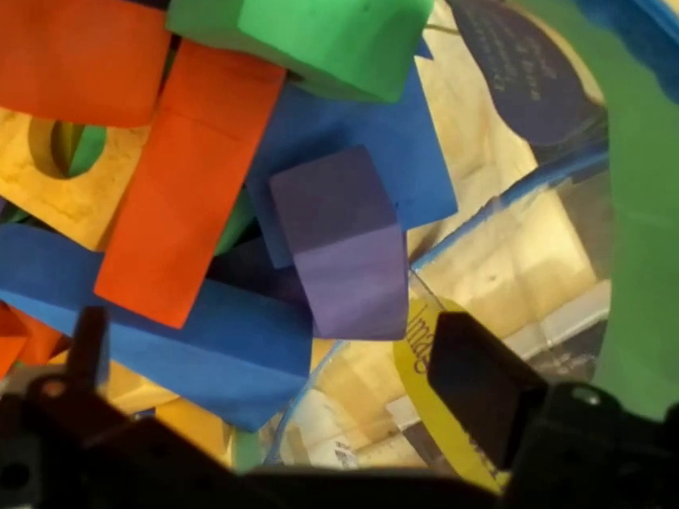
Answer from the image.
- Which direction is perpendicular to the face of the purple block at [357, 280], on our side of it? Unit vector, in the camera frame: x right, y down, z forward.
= x=0.32, y=0.72, z=-0.61
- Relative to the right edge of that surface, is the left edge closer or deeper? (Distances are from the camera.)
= closer
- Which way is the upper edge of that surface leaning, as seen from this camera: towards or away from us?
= towards
